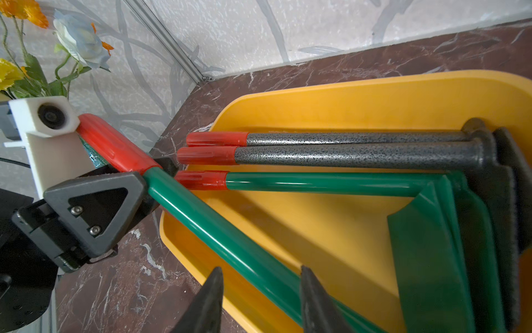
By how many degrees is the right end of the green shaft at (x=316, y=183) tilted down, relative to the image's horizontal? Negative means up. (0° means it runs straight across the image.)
2
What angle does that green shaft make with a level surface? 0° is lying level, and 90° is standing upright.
14°.
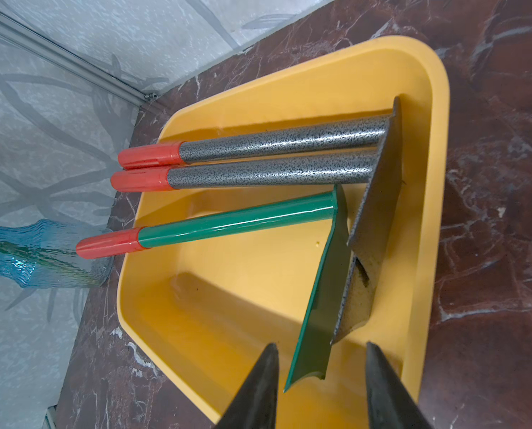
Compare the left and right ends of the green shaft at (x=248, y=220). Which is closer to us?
Right.
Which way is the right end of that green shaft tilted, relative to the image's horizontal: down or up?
Up.
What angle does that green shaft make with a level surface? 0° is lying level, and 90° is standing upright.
14°.
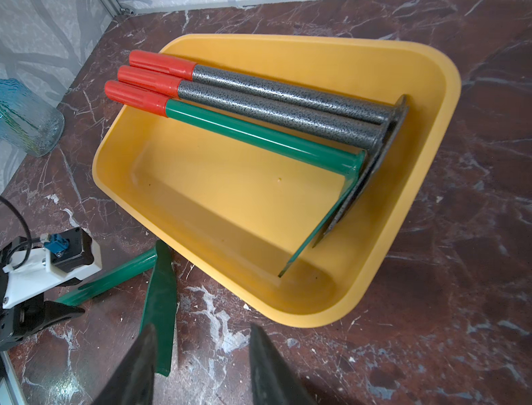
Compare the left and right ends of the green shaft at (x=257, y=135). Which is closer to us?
Right.
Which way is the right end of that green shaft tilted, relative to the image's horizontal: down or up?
Down.
